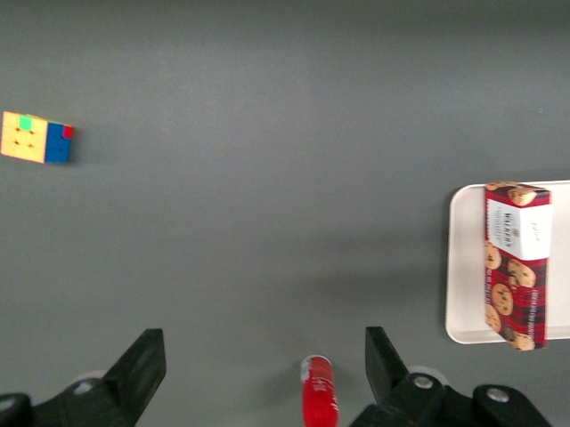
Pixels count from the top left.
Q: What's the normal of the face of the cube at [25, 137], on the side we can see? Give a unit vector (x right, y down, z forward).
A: x=0.02, y=0.21, z=-0.98
